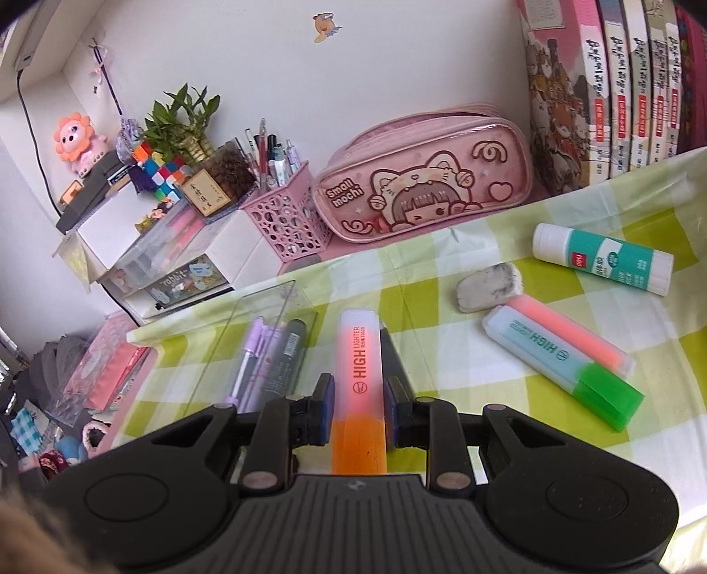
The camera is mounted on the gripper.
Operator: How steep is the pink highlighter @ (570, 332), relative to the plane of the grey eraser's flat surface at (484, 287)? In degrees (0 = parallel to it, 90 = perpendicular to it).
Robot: 2°.
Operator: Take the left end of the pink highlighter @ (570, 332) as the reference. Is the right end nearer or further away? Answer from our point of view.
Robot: Nearer.
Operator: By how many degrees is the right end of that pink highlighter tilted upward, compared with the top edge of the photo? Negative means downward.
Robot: -32
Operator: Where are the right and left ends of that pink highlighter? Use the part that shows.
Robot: (629, 370) and (509, 295)
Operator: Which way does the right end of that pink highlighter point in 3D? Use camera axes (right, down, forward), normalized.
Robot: x=0.42, y=0.38, z=-0.82
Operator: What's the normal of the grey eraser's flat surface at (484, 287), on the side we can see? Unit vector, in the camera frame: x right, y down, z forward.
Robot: x=-0.86, y=-0.19, z=-0.48
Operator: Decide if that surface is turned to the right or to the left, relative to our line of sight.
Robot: Left.
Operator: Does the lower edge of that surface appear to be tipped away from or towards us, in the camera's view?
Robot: Towards.
